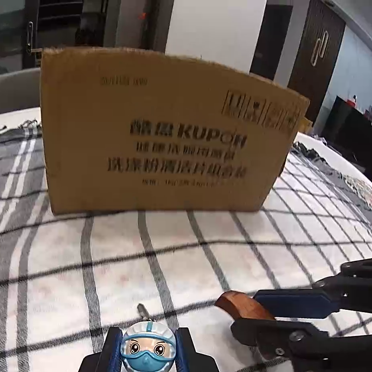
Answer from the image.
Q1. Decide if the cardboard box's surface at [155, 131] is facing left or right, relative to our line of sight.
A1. right

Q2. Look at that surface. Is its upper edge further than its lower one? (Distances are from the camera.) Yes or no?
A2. no

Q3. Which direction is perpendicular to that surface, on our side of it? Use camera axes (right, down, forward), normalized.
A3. [0.29, 0.57, -0.77]

